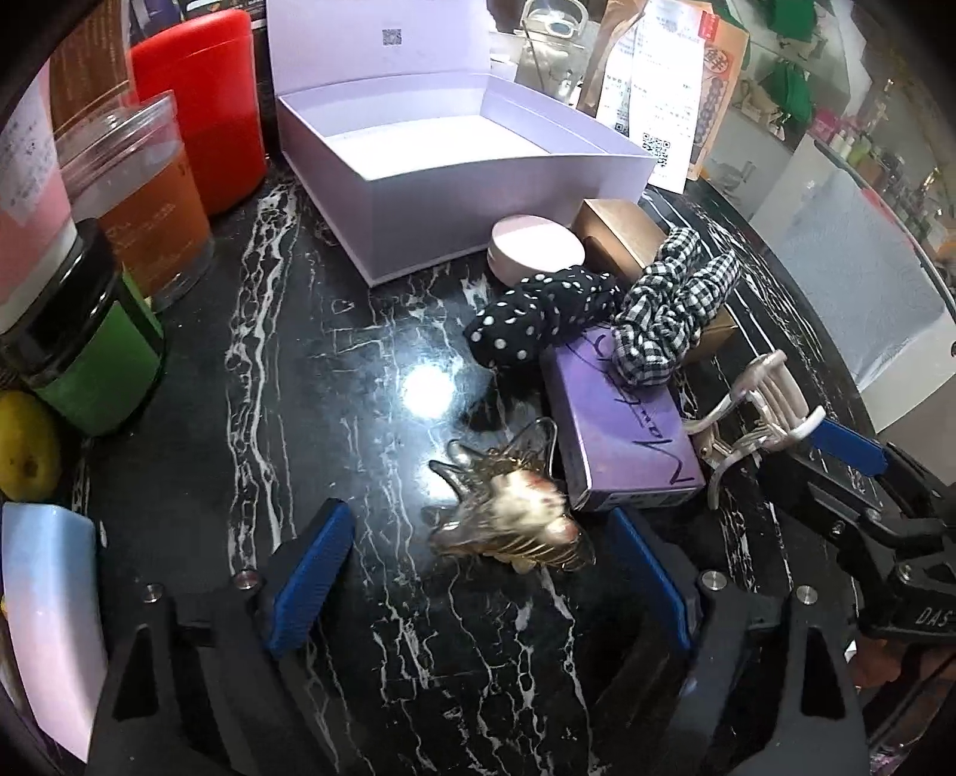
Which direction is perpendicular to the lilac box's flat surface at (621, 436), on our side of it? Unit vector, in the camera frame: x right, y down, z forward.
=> x=0.18, y=-0.56, z=-0.81
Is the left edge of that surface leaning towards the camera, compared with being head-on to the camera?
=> Yes.
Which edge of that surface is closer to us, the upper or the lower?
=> Lower.
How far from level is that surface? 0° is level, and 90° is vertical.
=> 4°.
